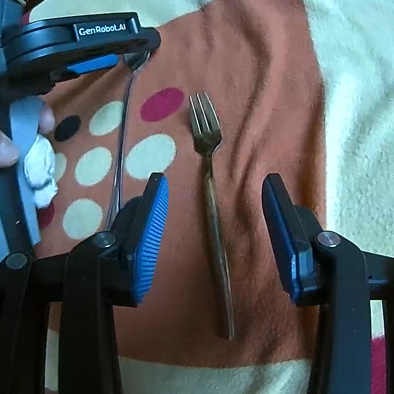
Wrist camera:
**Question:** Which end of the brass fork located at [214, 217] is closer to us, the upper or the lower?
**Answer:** lower

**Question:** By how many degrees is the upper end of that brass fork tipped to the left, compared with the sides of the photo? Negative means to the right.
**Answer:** 7

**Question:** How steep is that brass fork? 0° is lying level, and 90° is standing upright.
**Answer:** 0 degrees

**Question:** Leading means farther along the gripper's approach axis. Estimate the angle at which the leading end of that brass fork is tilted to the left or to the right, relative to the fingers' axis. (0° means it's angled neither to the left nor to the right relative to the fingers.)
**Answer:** left by 8 degrees

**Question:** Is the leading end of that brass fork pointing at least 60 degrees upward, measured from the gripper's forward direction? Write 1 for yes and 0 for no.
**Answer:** 0

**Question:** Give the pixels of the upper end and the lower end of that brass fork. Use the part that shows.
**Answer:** [199, 92] and [230, 340]

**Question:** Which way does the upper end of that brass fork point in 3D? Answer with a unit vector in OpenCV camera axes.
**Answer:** (-0.09, -0.93, 0.36)

